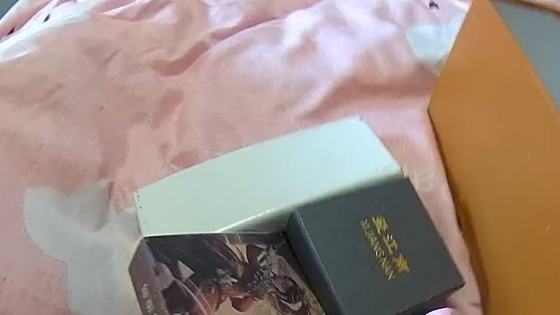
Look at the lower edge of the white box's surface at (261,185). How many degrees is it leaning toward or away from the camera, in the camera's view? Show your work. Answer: Normal (right, down, forward): [-0.01, -0.71, -0.70]
Result: 42° toward
